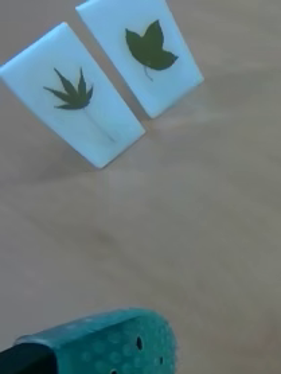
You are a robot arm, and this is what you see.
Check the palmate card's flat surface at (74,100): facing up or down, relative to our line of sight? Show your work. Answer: Normal (right, down, forward): [0.49, 0.39, -0.78]
Result: Down.
